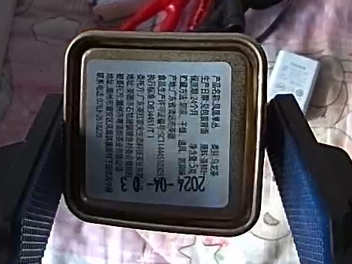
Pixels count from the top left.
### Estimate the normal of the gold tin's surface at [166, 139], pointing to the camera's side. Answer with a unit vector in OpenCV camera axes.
[-0.10, 0.13, -0.99]

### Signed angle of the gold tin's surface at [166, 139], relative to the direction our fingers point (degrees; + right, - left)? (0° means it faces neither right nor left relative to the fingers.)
-8

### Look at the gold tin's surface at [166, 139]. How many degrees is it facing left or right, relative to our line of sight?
7 deg left

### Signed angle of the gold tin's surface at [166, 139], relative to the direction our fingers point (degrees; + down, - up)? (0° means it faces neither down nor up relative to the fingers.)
-25

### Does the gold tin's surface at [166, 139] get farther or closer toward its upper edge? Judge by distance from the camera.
closer

